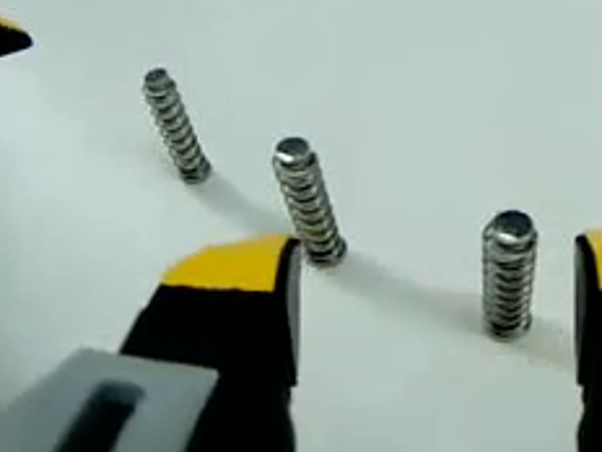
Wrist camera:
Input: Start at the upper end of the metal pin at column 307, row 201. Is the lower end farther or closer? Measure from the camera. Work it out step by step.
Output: Ends: lower column 330, row 264; upper column 287, row 138
Axis, upper to lower (right, down, forward): (0.22, 0.63, 0.74)
Result: Farther
